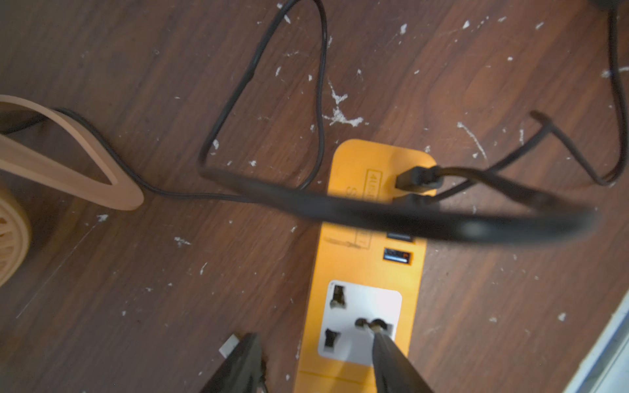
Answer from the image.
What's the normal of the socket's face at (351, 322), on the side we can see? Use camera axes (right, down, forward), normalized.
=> x=0.05, y=-0.23, z=-0.97
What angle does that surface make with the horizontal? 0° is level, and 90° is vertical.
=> 7°
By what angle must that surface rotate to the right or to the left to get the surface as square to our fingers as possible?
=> Turn it left by 4°
